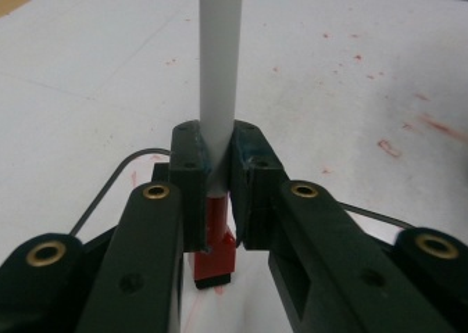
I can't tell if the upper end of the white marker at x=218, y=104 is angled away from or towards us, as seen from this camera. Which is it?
Towards.
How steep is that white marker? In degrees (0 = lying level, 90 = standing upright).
72 deg.
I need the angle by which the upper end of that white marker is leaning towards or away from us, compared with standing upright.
Away by 18 deg.
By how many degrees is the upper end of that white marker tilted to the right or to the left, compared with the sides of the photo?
Right by 1 deg.
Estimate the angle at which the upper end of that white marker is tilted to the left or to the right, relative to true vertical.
Left by 4 deg.
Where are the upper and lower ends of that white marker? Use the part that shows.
x=220, y=0 and x=217, y=196
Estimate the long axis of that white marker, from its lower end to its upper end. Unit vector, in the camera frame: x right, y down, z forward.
[0.04, -0.84, -0.54]
